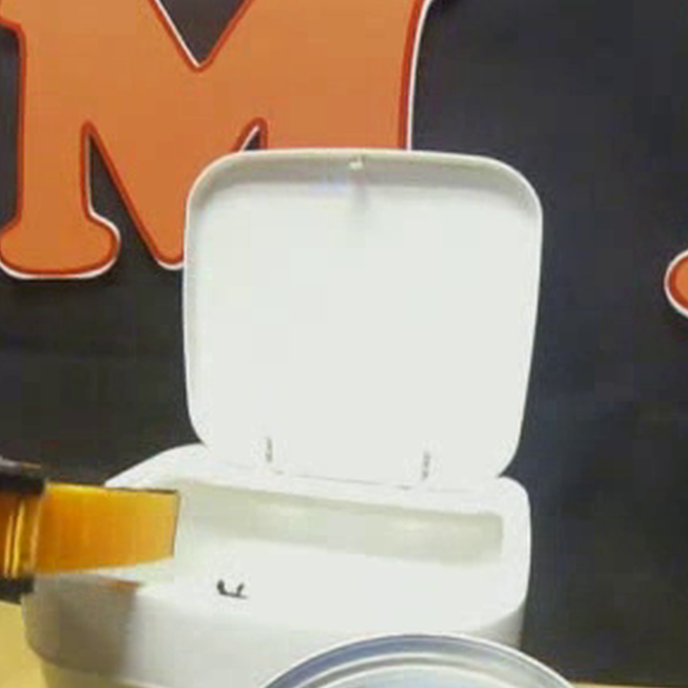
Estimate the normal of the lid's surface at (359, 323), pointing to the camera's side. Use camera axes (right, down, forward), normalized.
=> (-0.25, 0.18, -0.95)
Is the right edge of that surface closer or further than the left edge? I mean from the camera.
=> Closer.
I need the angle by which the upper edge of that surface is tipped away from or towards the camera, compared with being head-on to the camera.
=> Towards the camera by 9°.
